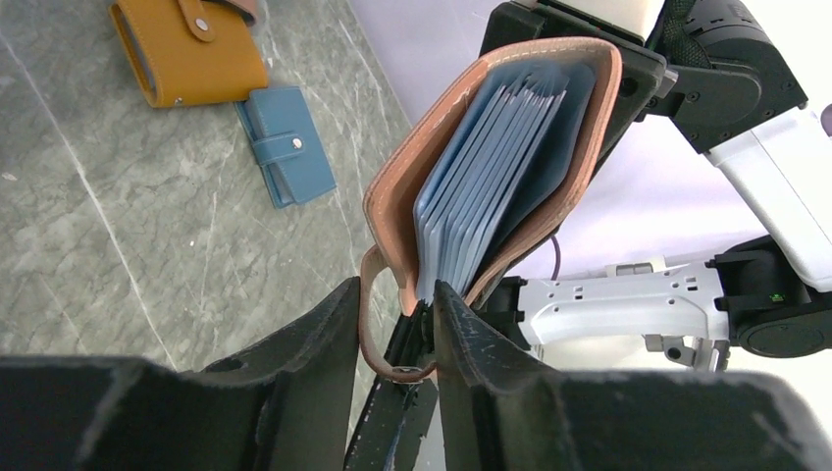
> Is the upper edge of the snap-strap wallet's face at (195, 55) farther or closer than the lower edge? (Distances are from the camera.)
Farther
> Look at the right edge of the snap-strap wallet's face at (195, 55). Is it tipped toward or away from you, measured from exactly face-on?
Away
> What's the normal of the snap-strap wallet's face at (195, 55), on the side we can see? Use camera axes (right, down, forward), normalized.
x=0.83, y=-0.18, z=-0.53
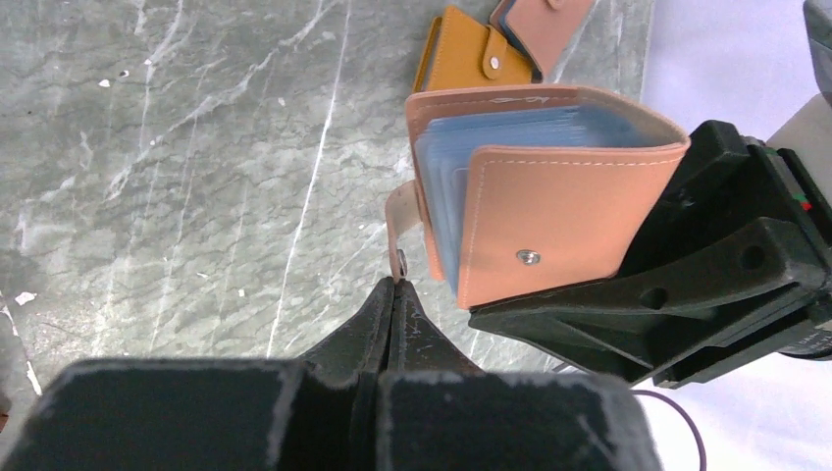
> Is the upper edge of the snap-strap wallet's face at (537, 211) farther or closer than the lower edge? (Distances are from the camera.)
Closer
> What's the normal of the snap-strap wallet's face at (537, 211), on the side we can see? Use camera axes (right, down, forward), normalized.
x=-0.11, y=0.80, z=-0.59
